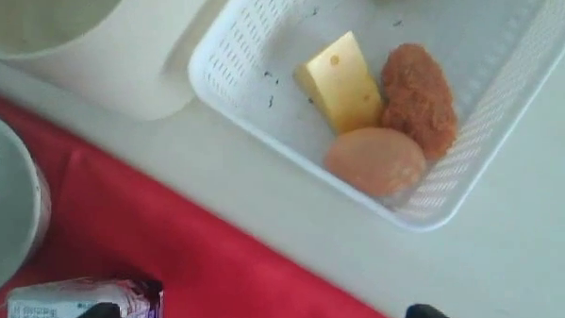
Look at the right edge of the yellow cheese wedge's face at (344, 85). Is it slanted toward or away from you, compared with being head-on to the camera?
Away.
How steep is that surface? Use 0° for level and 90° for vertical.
34°.
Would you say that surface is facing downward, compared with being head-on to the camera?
Yes.
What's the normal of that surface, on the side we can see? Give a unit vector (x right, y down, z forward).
x=0.26, y=0.29, z=-0.92
